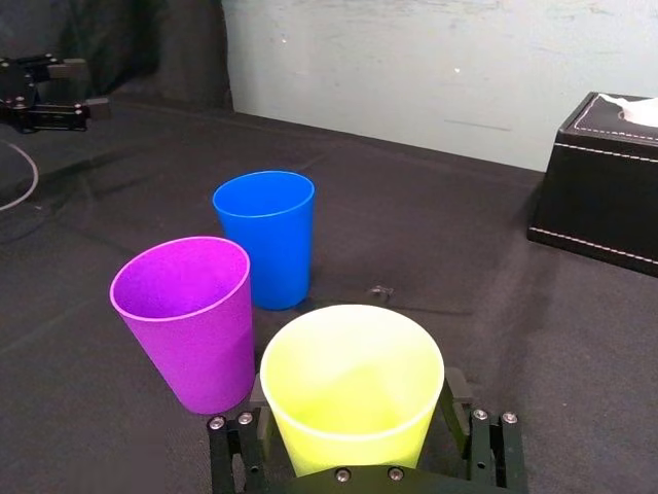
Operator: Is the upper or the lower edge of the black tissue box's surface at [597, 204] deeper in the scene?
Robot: The lower edge.
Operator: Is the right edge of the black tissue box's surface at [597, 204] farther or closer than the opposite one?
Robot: Closer.
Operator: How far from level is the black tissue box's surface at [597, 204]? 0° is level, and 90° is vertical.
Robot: 90°.
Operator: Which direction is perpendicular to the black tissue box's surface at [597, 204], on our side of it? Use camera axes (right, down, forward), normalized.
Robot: x=-0.61, y=0.48, z=-0.63
